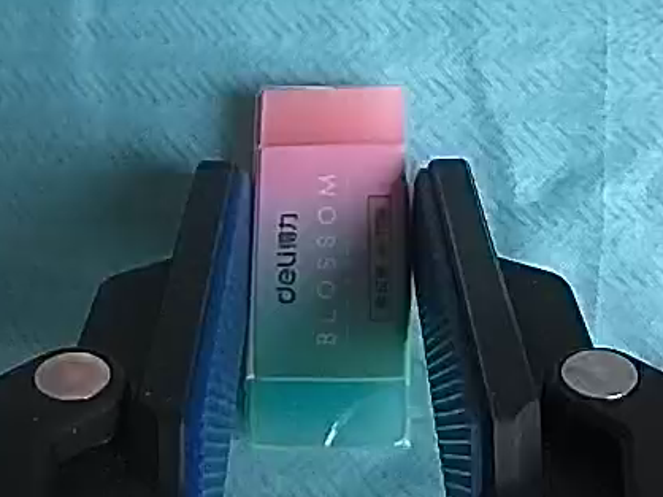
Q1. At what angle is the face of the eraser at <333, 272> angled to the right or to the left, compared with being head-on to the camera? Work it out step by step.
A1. Normal (right, down, forward): x=0.01, y=-0.16, z=-0.99
Result: To the right by 1 degree

